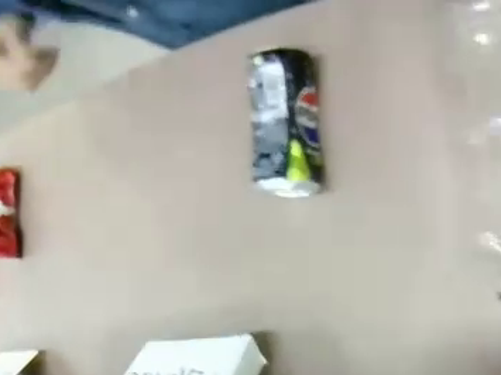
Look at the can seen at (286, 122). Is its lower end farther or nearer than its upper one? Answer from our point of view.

Nearer

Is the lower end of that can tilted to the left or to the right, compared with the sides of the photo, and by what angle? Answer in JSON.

{"direction": "right", "degrees": 3}

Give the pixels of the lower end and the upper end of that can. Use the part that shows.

(290, 197) and (281, 48)

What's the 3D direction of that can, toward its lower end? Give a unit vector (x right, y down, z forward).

(0.04, 0.99, -0.15)

